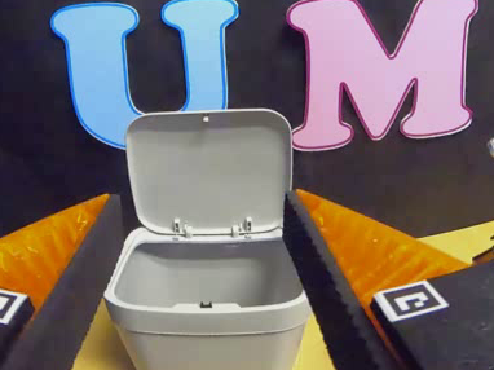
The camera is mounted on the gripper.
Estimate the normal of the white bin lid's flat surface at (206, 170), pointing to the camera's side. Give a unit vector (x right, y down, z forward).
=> x=0.07, y=0.51, z=-0.86
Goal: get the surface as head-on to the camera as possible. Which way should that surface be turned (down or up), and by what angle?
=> Turn it up by 28°.
